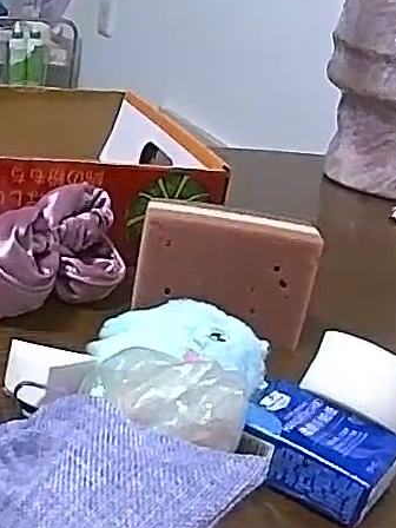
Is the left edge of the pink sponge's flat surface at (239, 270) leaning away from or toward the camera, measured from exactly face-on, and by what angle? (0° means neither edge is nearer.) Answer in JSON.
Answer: {"direction": "toward", "degrees": 9}
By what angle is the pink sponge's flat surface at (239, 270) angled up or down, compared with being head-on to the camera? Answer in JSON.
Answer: {"direction": "down", "degrees": 22}
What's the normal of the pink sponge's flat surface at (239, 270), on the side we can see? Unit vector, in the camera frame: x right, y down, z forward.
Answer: x=0.10, y=0.36, z=-0.93
